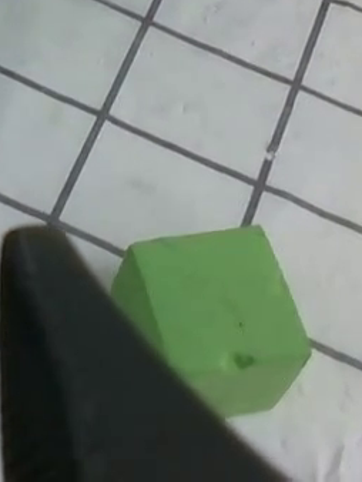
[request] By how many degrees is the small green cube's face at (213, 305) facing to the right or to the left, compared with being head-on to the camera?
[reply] Right by 16°.
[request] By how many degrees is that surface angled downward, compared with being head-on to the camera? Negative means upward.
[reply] -26
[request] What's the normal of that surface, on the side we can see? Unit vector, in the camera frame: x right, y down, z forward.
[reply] (0.22, -0.47, -0.85)
